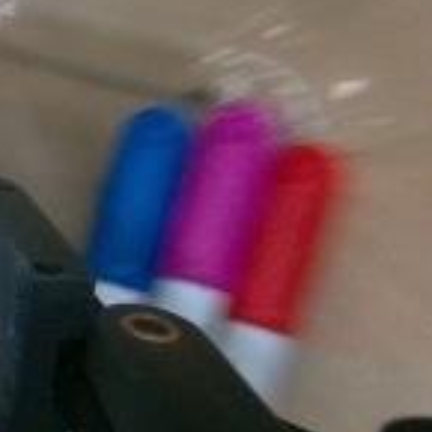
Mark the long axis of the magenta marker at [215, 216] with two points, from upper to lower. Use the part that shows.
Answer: [245, 103] and [184, 325]
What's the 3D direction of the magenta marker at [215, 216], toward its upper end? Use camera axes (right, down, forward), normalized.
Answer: [0.23, -0.95, 0.20]
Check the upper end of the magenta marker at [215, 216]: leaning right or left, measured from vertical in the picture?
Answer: Right.
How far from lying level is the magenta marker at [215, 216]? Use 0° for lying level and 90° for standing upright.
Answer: 2°.
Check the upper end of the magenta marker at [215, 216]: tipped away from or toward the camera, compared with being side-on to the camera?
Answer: Away.
